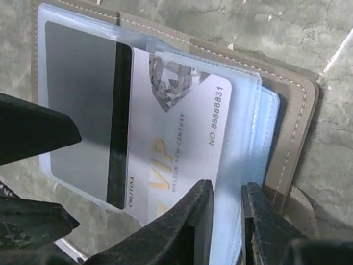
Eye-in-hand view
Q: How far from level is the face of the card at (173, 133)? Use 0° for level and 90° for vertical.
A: 1 degree
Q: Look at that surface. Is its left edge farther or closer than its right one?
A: farther
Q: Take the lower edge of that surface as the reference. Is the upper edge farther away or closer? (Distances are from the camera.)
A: closer
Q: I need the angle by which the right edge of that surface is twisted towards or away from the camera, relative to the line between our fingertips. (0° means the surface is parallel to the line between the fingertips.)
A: 33 degrees towards
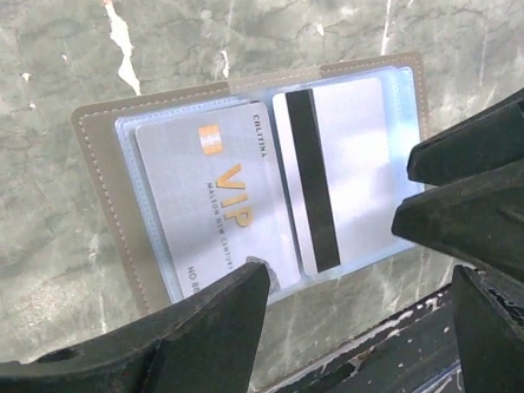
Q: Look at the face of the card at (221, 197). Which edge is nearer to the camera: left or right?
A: left
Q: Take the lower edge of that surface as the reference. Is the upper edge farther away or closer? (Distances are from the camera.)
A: closer
